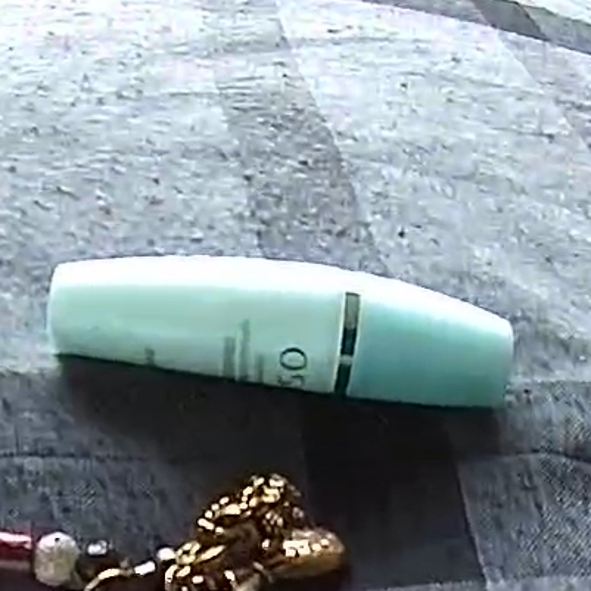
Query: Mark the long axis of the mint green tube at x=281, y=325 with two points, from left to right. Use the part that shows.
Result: x=48, y=310 and x=511, y=367
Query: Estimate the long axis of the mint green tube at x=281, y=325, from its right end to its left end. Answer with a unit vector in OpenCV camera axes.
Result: [-0.99, -0.11, 0.02]
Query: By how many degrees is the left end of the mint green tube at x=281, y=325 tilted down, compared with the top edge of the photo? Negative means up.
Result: -7
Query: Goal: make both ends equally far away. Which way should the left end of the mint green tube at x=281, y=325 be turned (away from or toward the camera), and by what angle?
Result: Turn it 2° toward the camera.
